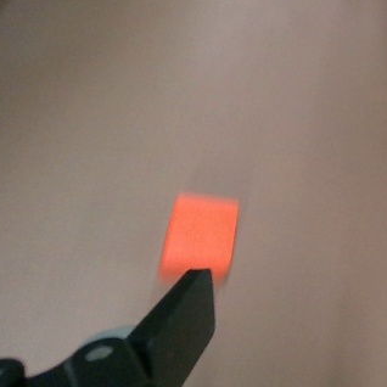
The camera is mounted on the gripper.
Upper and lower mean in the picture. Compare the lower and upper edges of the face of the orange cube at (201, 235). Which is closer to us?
The lower edge.

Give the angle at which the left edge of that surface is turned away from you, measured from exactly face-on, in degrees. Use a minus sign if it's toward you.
-7

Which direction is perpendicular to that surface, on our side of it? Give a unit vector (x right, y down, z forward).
[0.11, -0.39, -0.91]

